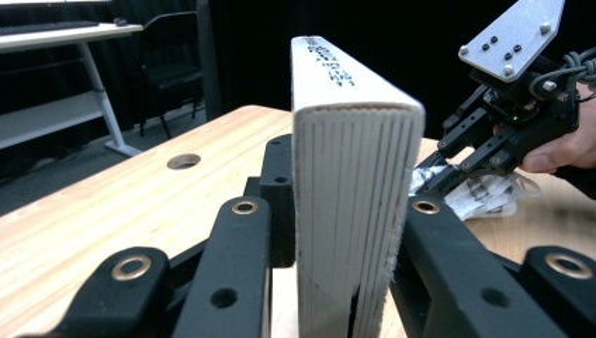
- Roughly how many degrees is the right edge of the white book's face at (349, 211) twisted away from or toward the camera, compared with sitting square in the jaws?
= Toward the camera by 1 degree.
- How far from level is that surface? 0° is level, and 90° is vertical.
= 87 degrees.
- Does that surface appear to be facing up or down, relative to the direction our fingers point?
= Down.
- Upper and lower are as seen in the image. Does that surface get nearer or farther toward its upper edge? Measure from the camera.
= Nearer.
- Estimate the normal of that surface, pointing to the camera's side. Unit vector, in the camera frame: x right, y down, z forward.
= (-0.01, 0.46, -0.89)
